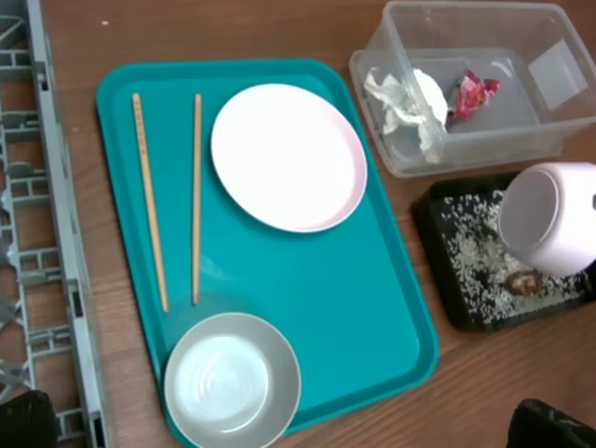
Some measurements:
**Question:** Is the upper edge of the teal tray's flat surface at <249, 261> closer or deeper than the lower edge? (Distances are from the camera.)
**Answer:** deeper

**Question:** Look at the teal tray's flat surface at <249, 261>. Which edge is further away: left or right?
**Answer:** the right edge

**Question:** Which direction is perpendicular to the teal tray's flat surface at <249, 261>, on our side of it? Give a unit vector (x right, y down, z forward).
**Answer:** [0.34, -0.34, -0.87]

